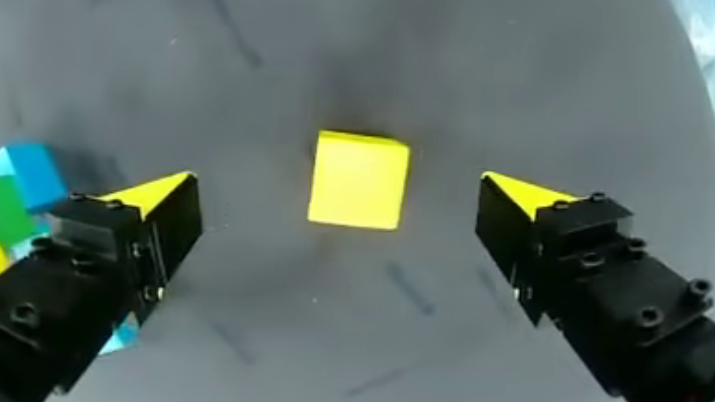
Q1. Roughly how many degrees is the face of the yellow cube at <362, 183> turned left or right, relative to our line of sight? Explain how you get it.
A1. Normal (right, down, forward): [0.08, 0.24, -0.97]
Result: 5° right

